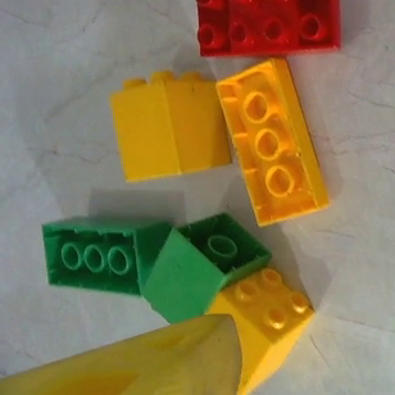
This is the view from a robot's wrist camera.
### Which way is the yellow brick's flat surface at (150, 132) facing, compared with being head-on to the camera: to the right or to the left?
to the left

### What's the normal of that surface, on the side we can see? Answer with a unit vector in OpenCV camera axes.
x=-0.67, y=0.18, z=-0.72

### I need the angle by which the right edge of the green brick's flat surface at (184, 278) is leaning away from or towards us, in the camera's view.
46° towards us

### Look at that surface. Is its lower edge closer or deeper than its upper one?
deeper

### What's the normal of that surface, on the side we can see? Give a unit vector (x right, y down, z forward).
x=-0.68, y=0.19, z=-0.71

